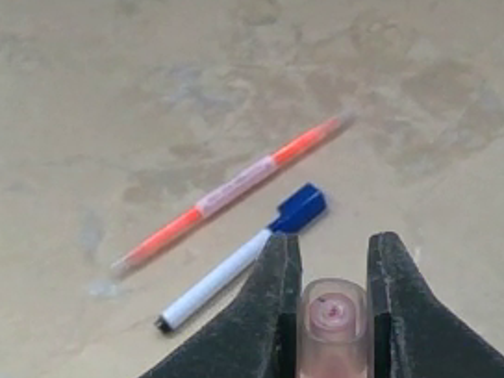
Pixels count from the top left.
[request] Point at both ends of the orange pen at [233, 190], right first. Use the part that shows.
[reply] [348, 113] and [112, 271]
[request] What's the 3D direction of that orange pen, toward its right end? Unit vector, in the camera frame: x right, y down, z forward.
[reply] (0.81, -0.55, 0.20)
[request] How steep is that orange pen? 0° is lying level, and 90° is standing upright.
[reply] 0 degrees.
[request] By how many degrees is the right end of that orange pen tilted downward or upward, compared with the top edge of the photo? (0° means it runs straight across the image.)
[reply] Upward by 34 degrees.
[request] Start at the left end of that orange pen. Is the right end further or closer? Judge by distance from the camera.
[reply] Further.
